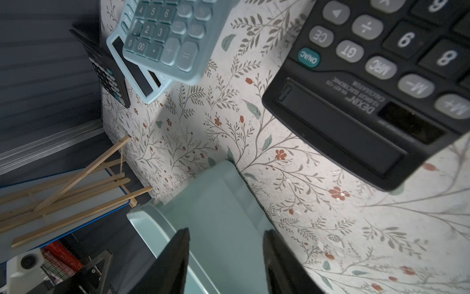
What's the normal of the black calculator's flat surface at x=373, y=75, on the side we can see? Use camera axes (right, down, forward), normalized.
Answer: (-0.53, 0.35, -0.77)
